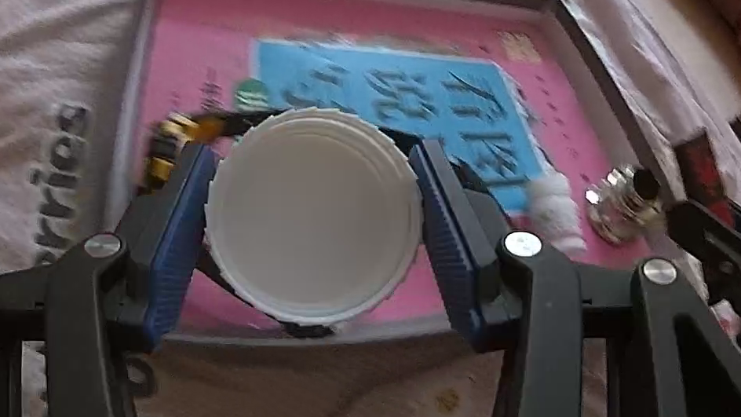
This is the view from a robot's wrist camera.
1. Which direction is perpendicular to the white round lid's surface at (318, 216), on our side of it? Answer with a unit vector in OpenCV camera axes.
x=0.24, y=-0.09, z=-0.97
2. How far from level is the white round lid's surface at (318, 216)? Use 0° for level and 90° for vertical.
20 deg.
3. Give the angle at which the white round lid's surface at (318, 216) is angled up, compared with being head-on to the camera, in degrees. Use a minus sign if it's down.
4
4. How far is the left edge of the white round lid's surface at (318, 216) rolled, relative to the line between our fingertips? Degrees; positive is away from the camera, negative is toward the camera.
-7
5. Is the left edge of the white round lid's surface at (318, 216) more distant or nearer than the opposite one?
Nearer.
